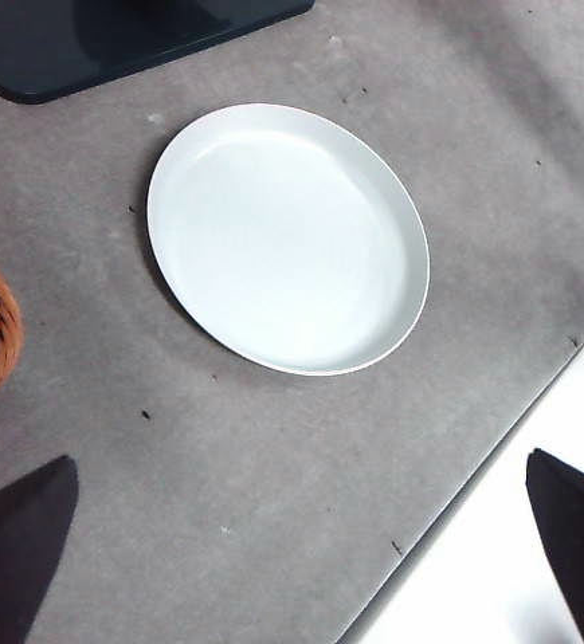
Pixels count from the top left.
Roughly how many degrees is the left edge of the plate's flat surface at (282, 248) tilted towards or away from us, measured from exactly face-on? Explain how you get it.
Normal (right, down, forward): (0.37, -0.35, -0.86)
Result: towards us by 23°
